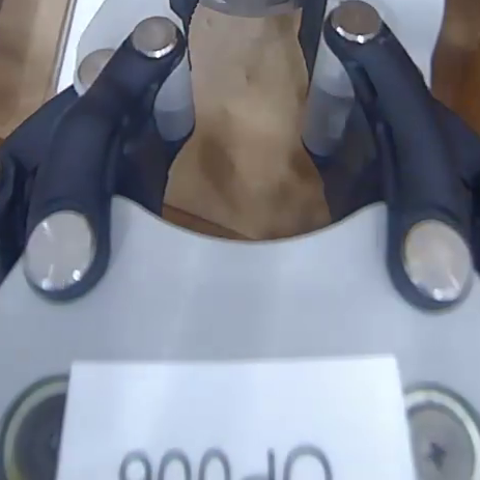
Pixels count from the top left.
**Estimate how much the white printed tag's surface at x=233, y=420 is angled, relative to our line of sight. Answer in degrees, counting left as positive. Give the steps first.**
Normal (right, down, forward): [-0.02, -0.36, -0.93]
Result: 1

